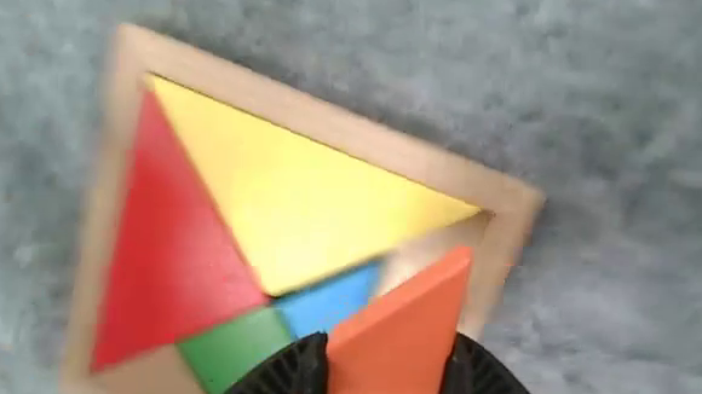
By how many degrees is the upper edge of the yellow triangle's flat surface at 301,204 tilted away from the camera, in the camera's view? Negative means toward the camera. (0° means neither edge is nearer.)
-12
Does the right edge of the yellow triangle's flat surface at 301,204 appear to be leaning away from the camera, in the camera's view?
no
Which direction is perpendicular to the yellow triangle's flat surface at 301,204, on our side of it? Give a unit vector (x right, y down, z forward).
[-0.22, 0.18, -0.96]
